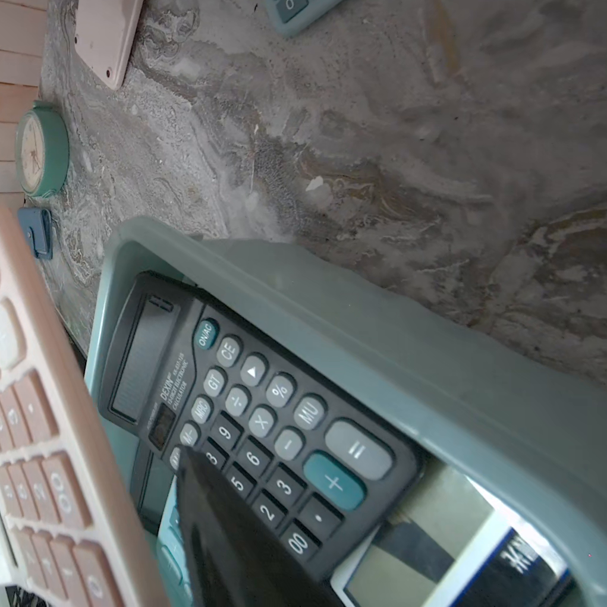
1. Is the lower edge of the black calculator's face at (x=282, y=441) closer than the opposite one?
No
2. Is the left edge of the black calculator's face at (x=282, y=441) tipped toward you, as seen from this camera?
No
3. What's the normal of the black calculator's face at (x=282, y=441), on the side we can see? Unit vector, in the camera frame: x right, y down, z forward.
x=-0.36, y=0.30, z=-0.88
